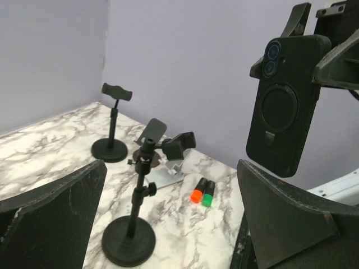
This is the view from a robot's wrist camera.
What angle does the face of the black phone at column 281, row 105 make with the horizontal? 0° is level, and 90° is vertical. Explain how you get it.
Normal (right, down, forward): x=-0.90, y=0.04, z=-0.43
Up: x=0.26, y=-0.83, z=-0.49
Result: 87°

